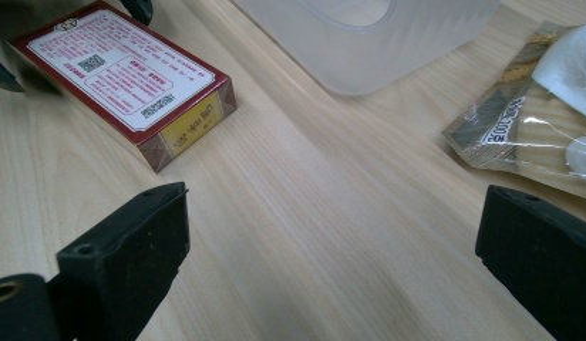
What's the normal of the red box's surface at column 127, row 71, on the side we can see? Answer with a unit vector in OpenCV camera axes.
(-0.01, -0.54, -0.84)
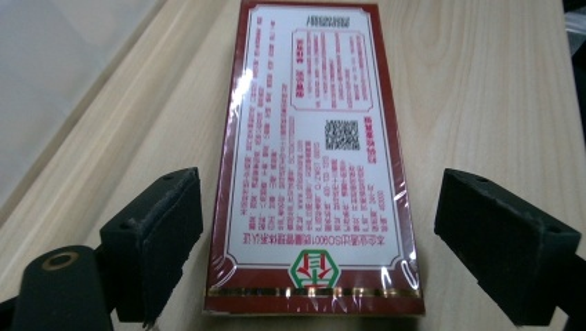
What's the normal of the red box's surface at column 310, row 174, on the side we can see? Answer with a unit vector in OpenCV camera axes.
(0.03, -0.42, -0.91)
